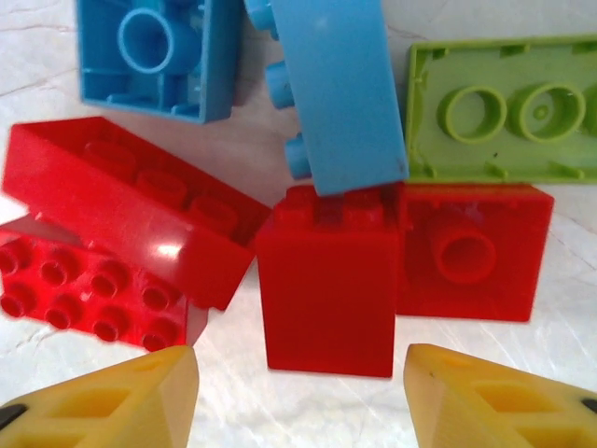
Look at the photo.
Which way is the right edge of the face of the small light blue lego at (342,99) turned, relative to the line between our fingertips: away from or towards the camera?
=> towards the camera
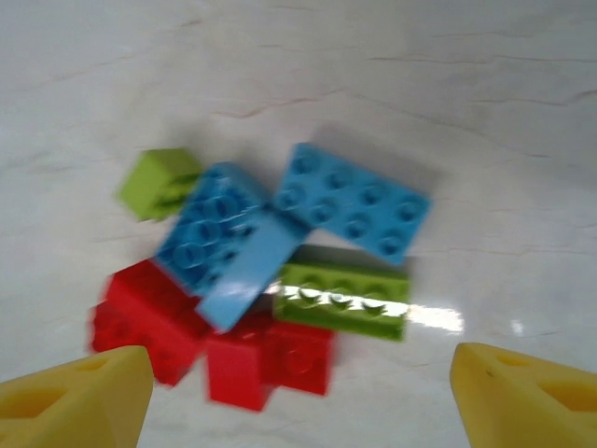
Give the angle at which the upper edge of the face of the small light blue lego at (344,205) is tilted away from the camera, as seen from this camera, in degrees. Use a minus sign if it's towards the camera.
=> -8
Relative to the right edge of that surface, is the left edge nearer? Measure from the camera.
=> no
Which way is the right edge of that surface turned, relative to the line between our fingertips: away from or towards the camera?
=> towards the camera
